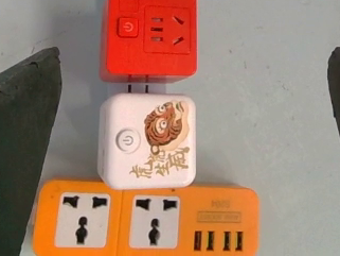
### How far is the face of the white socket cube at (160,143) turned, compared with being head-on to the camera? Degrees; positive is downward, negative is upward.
2

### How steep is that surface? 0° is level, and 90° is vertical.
1°

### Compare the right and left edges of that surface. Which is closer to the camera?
left

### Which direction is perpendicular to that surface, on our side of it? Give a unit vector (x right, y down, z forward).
(0.23, 0.01, -0.97)

